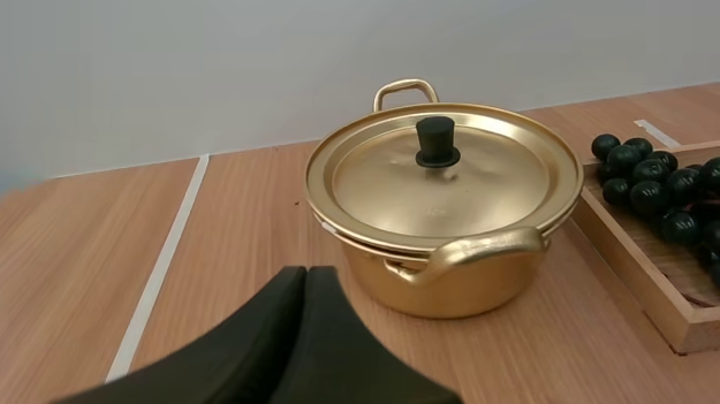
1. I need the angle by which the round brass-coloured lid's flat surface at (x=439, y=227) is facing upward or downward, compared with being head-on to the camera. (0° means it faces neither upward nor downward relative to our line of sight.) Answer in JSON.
{"direction": "up", "degrees": 50}
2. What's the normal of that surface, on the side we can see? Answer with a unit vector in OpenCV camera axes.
x=-0.14, y=-0.80, z=-0.58
